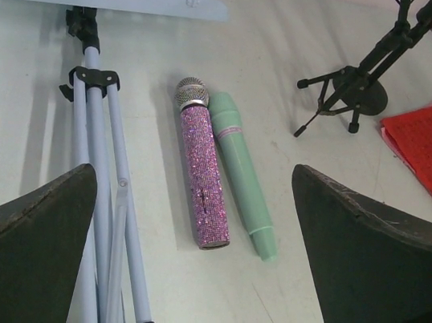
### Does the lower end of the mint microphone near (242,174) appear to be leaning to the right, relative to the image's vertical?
yep

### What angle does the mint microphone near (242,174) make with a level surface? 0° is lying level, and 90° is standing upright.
4°

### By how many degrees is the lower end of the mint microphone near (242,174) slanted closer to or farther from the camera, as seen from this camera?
17° closer to the camera

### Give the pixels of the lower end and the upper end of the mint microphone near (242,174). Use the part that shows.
(270,261) and (215,93)

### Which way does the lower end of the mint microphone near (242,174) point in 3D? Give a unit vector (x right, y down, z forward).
(0.27, 0.90, -0.33)

